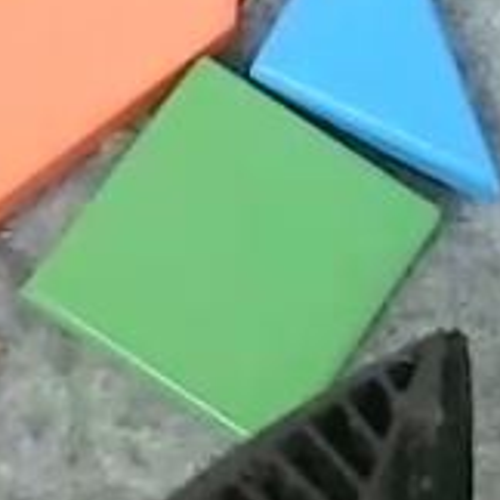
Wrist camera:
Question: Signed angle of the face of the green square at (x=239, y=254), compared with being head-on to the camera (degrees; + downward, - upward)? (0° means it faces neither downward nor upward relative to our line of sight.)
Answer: -10

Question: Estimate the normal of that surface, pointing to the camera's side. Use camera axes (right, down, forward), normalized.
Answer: x=-0.07, y=-0.17, z=-0.98

